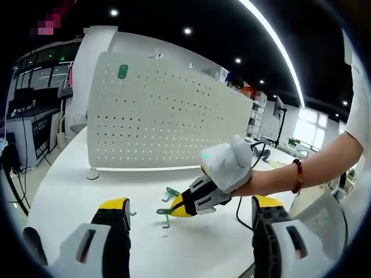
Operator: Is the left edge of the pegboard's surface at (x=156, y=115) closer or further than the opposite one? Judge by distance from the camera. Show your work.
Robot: Normal (right, down, forward): x=0.46, y=0.33, z=-0.82
Result: closer
